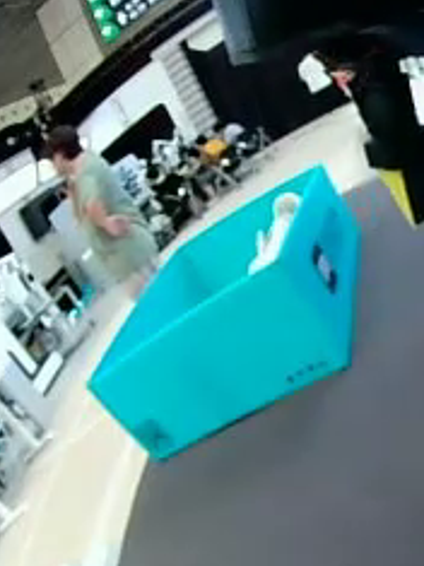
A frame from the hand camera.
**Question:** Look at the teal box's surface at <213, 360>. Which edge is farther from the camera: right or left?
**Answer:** left

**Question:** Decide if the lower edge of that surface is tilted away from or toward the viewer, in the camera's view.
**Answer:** away

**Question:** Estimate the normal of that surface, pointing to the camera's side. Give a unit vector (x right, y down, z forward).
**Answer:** (-0.24, 0.48, -0.84)

